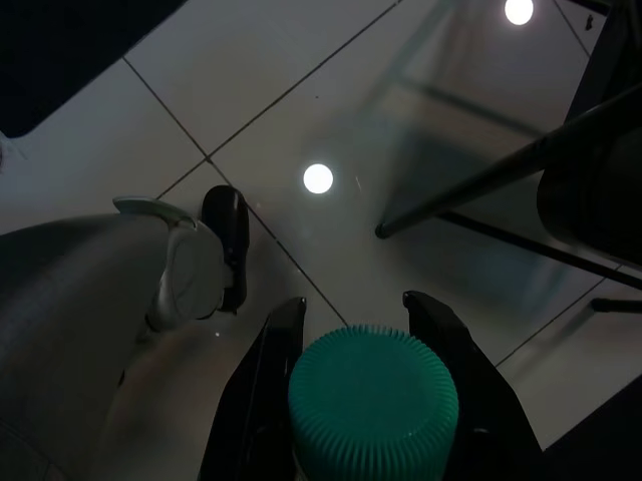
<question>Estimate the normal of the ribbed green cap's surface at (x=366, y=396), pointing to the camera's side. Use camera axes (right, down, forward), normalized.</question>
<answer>(-0.07, -0.79, -0.61)</answer>
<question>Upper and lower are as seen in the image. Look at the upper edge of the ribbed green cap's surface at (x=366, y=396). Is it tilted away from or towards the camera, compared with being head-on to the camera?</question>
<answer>Away.</answer>
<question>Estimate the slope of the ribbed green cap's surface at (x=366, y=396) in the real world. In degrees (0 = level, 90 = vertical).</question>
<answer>58°.</answer>
